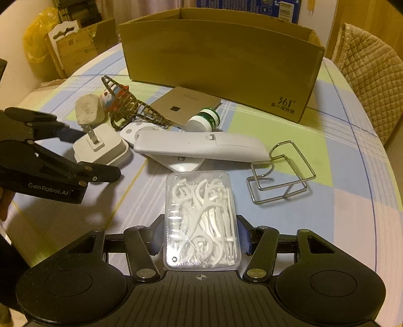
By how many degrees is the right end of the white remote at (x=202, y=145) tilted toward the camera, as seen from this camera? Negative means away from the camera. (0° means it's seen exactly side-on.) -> -6
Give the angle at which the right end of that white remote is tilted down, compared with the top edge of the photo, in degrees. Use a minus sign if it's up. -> 5
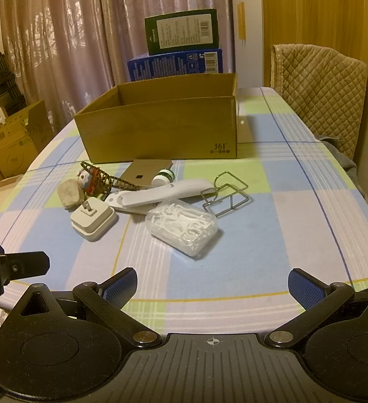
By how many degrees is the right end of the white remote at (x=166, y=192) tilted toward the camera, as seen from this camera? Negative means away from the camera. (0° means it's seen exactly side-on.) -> -8
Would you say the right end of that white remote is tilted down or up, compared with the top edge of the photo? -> Up.
